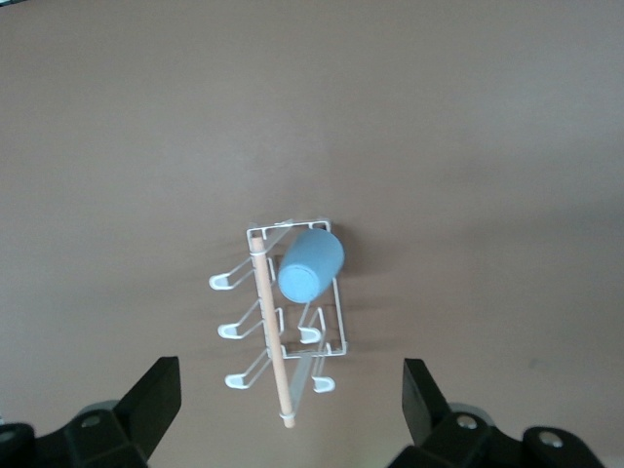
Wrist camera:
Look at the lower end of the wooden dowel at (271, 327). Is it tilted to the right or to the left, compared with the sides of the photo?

to the right

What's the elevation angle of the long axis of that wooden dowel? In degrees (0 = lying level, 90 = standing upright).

0°

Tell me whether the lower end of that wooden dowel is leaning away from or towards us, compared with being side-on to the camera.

away from us

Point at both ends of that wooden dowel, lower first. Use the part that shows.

(289, 427) and (255, 237)

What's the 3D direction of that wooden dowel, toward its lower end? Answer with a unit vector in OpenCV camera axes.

(0.15, 0.97, 0.17)

